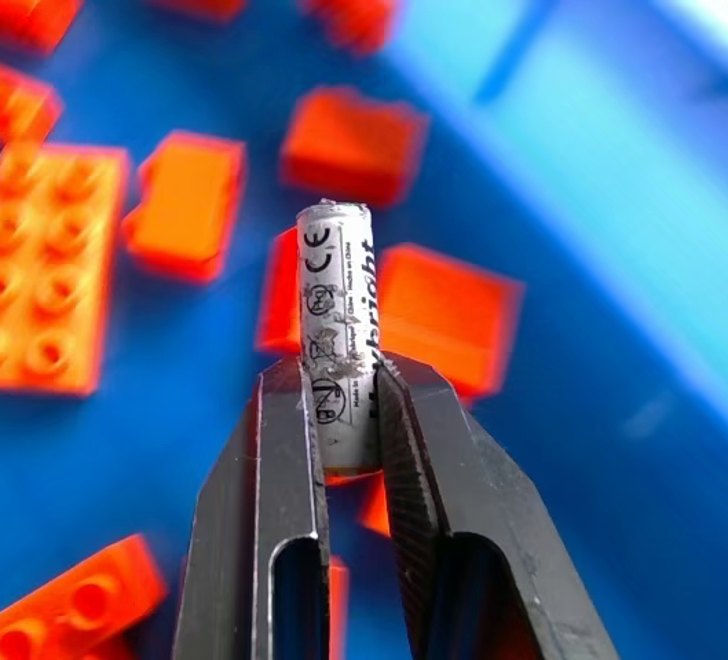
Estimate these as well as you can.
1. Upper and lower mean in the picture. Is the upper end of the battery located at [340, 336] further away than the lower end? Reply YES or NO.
YES
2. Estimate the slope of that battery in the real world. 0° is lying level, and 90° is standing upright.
4 degrees
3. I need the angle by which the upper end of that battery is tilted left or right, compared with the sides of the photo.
2 degrees left
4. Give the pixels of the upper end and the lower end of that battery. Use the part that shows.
[336, 199] and [344, 474]
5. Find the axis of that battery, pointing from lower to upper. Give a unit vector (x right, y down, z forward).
x=-0.04, y=-0.95, z=0.30
